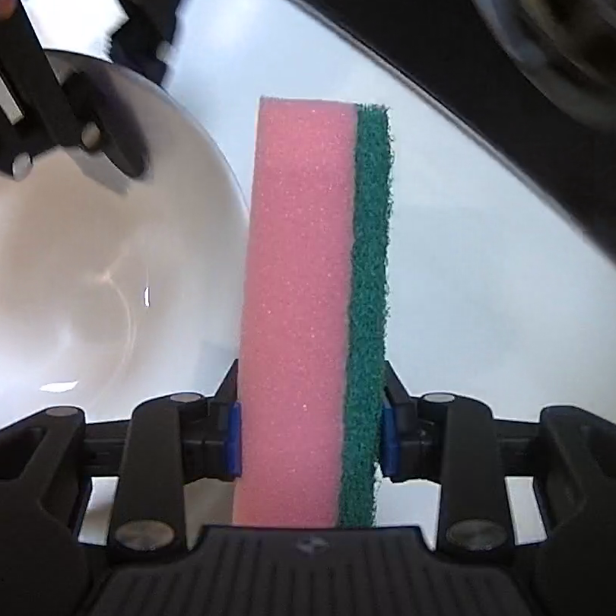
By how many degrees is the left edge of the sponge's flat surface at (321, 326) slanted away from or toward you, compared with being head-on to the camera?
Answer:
0 degrees
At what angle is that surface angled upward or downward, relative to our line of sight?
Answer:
0 degrees
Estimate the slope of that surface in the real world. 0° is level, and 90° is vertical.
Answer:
20 degrees
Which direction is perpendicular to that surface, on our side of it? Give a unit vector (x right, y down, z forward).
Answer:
x=-0.02, y=-0.03, z=-1.00
